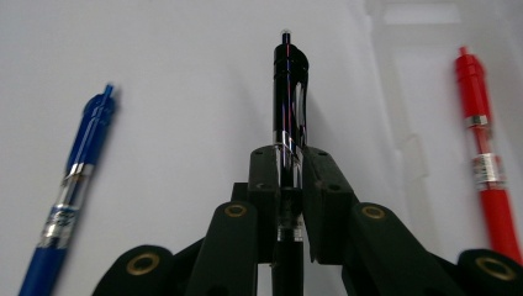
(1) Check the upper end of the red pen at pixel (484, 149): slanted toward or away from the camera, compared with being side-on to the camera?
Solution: Away
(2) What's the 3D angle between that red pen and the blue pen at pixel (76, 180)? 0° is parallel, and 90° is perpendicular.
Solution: 2°
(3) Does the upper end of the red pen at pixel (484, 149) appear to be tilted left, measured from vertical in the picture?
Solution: Yes
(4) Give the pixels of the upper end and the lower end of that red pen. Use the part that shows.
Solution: (463, 46) and (507, 261)
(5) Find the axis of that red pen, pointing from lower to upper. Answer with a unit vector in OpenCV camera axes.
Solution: (0.10, -0.93, 0.34)
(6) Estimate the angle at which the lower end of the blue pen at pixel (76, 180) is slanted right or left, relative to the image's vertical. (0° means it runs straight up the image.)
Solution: Left by 20°
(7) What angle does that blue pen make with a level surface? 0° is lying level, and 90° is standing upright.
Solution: 1°
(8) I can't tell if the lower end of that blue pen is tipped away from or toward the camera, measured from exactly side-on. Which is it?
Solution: Toward
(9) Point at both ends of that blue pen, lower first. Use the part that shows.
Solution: (34, 295) and (109, 84)
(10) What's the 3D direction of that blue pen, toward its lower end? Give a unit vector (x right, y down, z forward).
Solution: (-0.09, 0.93, -0.37)
